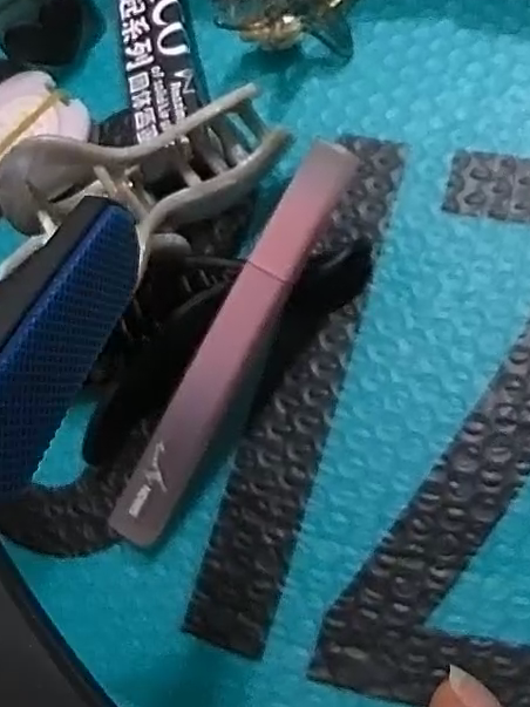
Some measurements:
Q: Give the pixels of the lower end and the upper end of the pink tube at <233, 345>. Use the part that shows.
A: <129, 540> and <339, 146>
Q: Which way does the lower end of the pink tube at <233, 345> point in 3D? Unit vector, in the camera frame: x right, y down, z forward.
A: x=-0.46, y=0.87, z=0.17
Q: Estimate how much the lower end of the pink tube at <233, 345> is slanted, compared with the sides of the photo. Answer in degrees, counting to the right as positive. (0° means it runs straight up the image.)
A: -28
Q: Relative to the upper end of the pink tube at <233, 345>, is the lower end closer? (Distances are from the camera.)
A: nope
